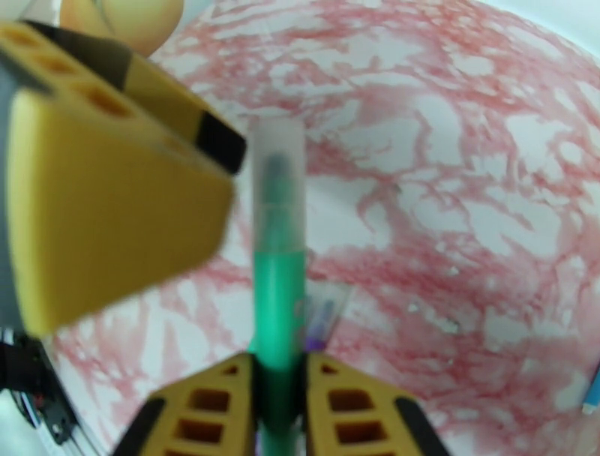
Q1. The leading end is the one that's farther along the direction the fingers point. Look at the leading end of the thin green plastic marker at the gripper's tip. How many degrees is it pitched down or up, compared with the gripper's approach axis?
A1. up by 59°

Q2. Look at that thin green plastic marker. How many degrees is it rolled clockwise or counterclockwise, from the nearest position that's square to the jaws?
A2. clockwise by 1°

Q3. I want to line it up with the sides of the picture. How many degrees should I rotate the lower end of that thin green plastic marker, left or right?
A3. 0°

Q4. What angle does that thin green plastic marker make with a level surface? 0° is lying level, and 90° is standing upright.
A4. 21°

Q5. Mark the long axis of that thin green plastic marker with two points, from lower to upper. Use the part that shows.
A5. [278, 455] and [278, 119]

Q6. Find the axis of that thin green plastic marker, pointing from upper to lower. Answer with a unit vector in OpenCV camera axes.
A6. [0.00, 1.00, -0.03]

